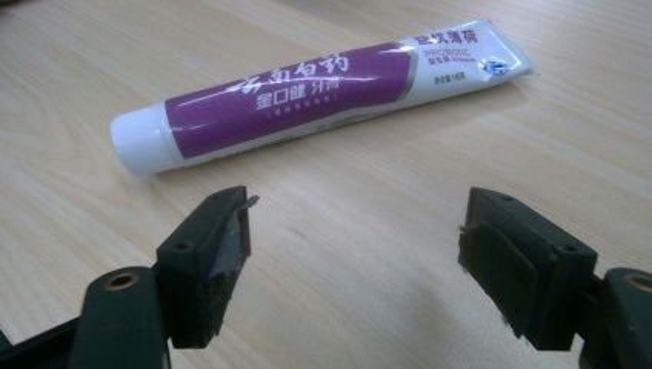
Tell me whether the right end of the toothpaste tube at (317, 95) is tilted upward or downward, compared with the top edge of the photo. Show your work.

Ends: right (530, 39); left (116, 150)
Result: Up

